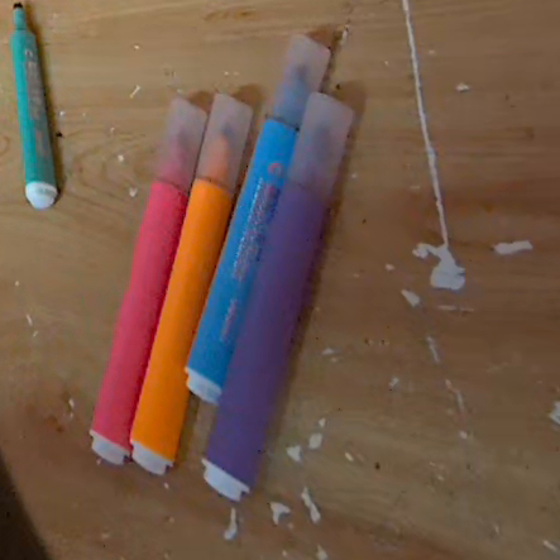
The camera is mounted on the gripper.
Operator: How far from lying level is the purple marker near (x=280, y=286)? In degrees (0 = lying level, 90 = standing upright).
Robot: 1 deg
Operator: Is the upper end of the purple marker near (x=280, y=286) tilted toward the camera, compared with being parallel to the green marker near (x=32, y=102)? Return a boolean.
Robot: true
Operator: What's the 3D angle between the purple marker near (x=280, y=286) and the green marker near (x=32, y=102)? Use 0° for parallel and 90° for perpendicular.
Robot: 38 deg
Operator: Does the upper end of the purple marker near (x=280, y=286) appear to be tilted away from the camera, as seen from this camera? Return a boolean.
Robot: true
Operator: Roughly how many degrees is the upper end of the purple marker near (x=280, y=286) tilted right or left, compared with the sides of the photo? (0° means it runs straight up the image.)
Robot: 15 deg right
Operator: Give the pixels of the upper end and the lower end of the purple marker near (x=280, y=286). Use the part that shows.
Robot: (x=331, y=97) and (x=224, y=496)
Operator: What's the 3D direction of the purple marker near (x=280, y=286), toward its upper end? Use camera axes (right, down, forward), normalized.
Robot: [0.35, -0.92, 0.15]
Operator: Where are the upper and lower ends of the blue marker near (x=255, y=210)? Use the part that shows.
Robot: (x=308, y=38) and (x=197, y=395)
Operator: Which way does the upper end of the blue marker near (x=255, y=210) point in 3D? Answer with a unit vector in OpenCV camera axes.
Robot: [0.37, -0.91, 0.16]
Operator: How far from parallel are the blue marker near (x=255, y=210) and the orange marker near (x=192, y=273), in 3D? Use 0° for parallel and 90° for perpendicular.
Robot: 5 deg
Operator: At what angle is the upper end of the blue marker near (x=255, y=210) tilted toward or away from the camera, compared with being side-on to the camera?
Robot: 12 deg away
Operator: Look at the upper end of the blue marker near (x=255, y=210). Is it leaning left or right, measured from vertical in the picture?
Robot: right
